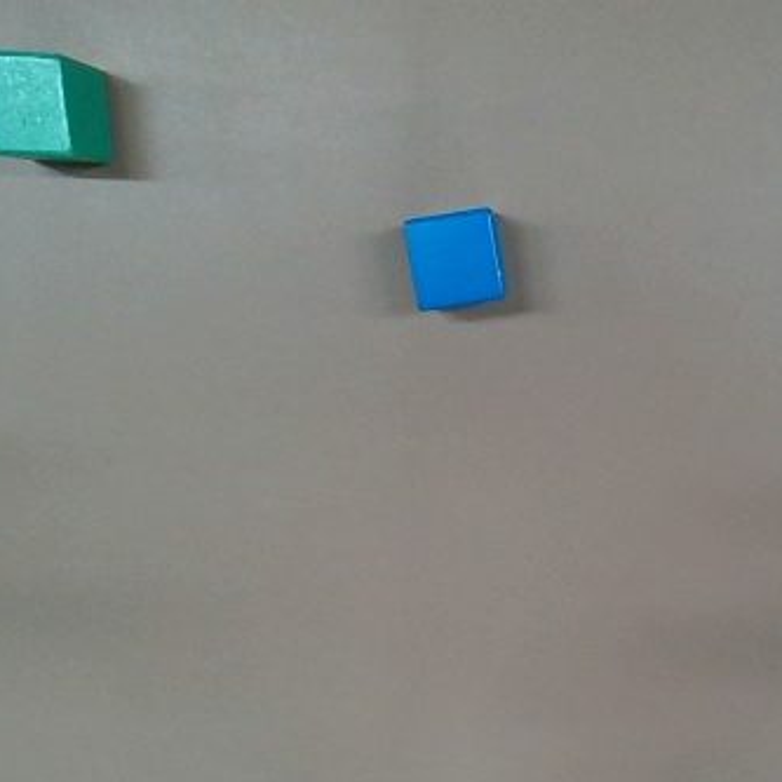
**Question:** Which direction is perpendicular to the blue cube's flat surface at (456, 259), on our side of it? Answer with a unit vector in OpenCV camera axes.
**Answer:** (-0.19, 0.14, -0.97)

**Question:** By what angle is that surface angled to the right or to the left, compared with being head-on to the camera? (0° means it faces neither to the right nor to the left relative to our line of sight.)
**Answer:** Left by 7°.

